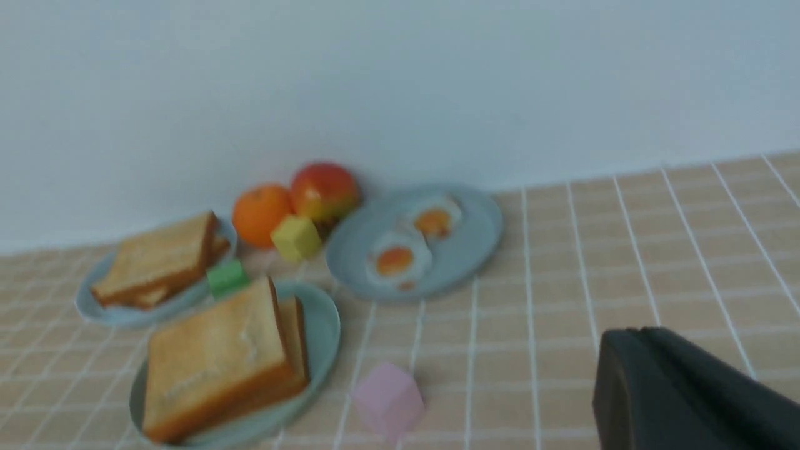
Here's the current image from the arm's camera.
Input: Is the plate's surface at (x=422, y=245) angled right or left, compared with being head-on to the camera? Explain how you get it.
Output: Normal (right, down, forward): x=-0.23, y=-0.77, z=-0.60
Result: left
